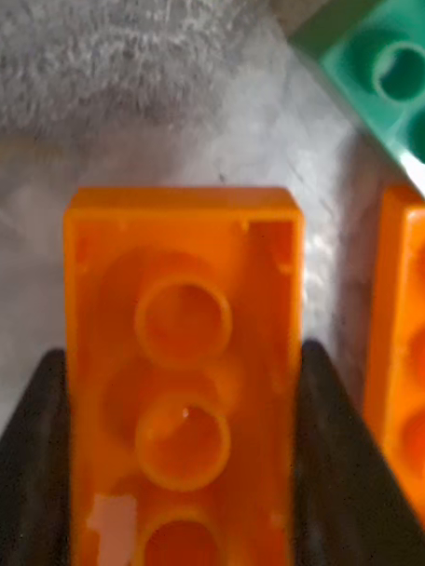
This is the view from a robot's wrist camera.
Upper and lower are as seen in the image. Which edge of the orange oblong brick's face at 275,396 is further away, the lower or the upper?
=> lower
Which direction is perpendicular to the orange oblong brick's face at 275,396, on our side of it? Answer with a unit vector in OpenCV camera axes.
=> x=0.10, y=0.26, z=-0.96
